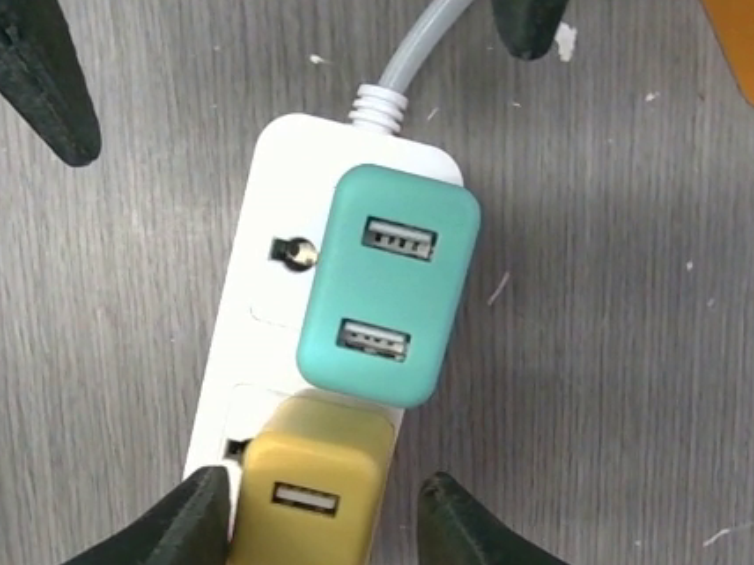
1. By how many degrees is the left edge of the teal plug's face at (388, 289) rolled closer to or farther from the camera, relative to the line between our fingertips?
Farther by 5 degrees.
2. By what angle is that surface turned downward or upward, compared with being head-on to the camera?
Down by 4 degrees.
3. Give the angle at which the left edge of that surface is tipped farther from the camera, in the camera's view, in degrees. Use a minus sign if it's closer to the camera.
0
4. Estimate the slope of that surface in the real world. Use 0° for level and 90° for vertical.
2 degrees.
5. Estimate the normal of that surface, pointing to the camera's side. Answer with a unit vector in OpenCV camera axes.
x=-0.02, y=0.06, z=-1.00
